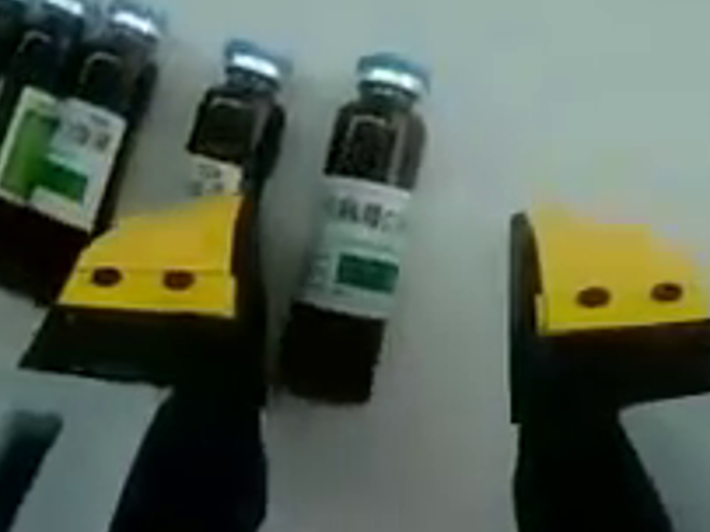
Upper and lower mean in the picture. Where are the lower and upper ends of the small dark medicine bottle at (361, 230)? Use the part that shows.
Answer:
(324, 401) and (397, 56)
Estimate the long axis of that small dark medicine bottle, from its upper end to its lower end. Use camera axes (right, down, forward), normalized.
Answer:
x=-0.20, y=0.98, z=0.00
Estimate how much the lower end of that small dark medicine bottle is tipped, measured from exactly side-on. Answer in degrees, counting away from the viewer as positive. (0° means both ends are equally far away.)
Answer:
-3
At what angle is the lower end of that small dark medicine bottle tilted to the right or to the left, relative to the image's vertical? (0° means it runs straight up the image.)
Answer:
12° left
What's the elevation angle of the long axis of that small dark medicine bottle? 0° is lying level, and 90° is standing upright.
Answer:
1°
